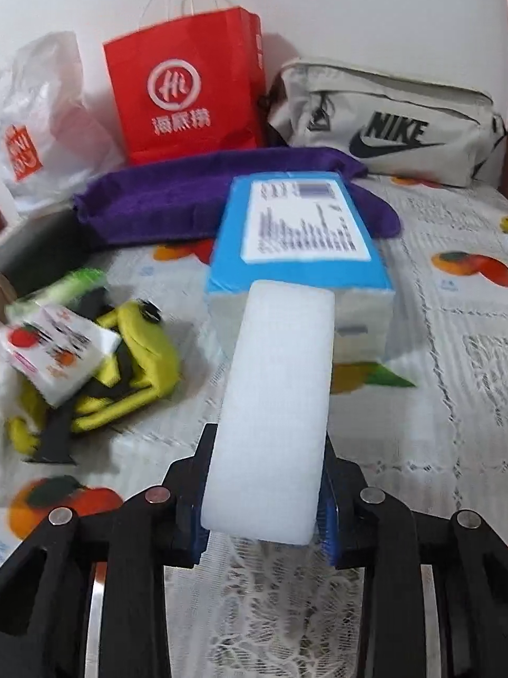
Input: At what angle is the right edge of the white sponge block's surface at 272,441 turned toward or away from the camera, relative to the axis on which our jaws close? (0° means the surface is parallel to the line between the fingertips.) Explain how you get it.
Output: Normal (right, down, forward): x=-0.13, y=-0.53, z=-0.84
Line between the fingertips: x=1.00, y=0.00, z=-0.03
Result: 6° toward the camera
